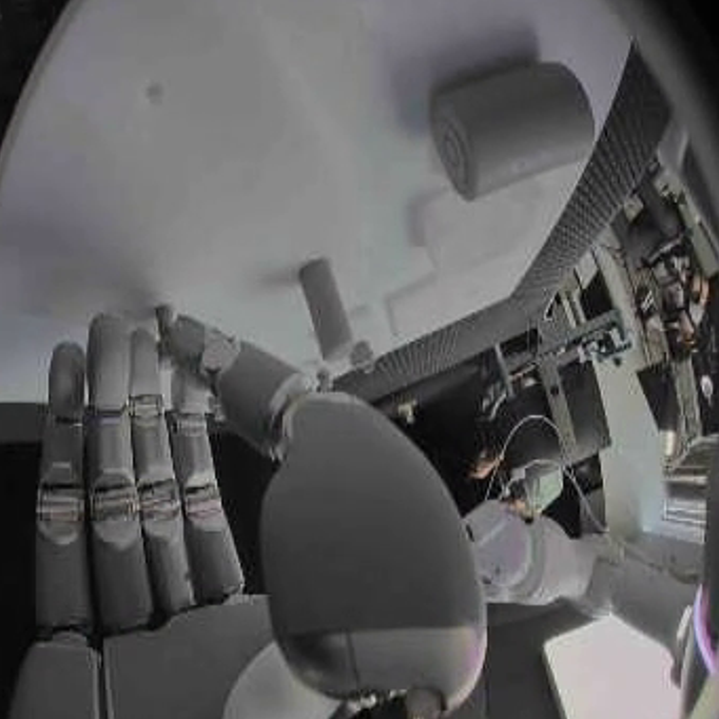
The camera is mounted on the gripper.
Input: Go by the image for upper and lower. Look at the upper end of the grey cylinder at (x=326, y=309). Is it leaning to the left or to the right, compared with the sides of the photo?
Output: left
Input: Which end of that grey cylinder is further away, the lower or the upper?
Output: upper
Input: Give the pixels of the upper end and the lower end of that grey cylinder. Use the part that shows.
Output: (x=310, y=261) and (x=341, y=357)
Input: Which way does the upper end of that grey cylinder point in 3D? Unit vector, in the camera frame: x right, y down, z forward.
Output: [-0.34, -0.88, 0.32]
